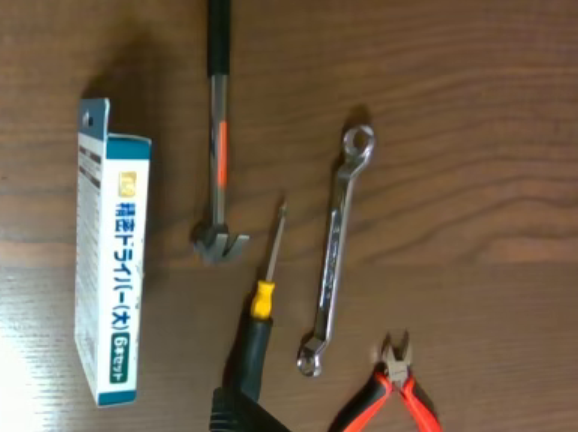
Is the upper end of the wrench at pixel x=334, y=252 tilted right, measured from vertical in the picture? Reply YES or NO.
YES
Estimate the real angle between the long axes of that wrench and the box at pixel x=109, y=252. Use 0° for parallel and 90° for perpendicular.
1°
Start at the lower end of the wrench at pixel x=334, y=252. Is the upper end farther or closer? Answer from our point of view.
closer
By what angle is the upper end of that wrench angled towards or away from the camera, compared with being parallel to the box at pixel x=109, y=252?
1° away
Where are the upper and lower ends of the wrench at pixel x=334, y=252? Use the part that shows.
x=356, y=124 and x=312, y=377
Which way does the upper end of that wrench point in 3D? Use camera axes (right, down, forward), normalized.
x=0.12, y=-0.98, z=-0.16
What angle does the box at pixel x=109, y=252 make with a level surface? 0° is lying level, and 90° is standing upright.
0°
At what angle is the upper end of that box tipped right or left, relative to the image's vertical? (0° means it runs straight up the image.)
2° right
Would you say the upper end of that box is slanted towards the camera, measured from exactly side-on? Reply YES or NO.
YES
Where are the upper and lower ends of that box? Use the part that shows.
x=114, y=99 and x=103, y=405
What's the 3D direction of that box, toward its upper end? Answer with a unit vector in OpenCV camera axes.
x=0.11, y=-0.98, z=-0.18
